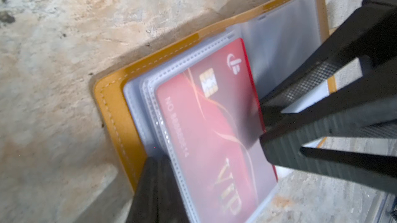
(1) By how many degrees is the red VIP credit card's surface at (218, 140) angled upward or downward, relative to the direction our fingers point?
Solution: Up by 28°.
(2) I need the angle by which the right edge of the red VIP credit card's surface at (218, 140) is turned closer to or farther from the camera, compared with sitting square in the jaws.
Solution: Farther by 27°.
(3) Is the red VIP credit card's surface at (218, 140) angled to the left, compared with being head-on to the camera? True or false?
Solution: False.
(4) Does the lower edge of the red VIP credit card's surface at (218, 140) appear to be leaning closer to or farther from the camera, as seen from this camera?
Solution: Farther.
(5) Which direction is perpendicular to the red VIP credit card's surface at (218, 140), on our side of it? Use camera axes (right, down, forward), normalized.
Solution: x=0.63, y=0.20, z=-0.75
